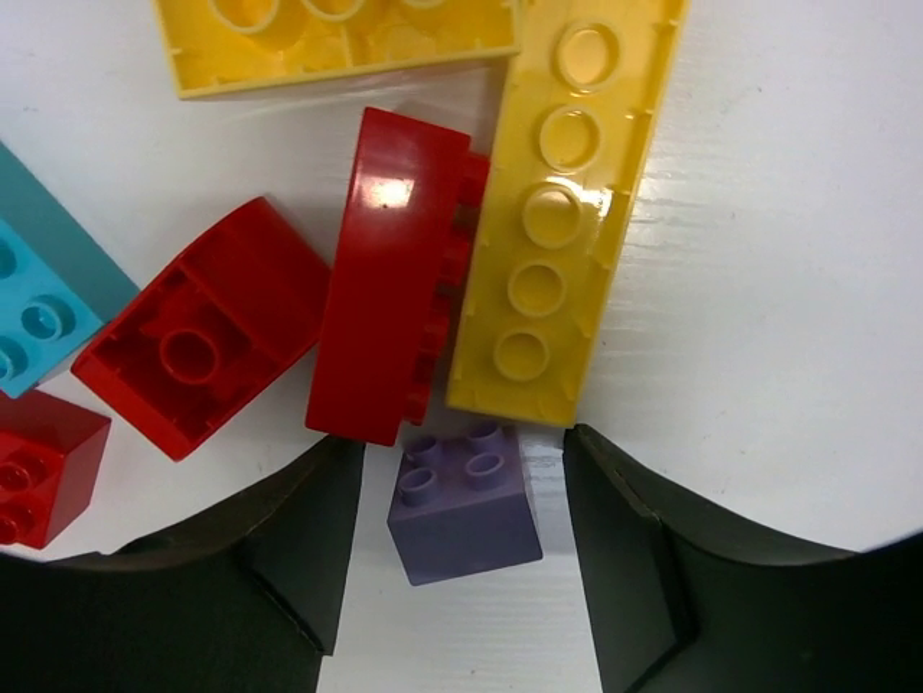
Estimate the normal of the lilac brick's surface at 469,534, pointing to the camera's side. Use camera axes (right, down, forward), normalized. [-0.06, 0.31, -0.95]
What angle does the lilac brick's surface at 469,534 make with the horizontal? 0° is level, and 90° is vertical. 3°
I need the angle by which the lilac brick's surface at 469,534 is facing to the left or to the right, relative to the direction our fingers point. to the left by 4°
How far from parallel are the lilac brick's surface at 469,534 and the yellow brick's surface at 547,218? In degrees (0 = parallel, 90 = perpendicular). 4°
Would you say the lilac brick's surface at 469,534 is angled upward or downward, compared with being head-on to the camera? downward
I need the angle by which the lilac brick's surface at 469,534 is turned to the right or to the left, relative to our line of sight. to the left by 3°
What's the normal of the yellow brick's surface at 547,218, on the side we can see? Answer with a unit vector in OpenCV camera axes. [0.00, 0.32, -0.95]
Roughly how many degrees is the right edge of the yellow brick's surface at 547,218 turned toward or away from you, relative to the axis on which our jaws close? away from me by 1°
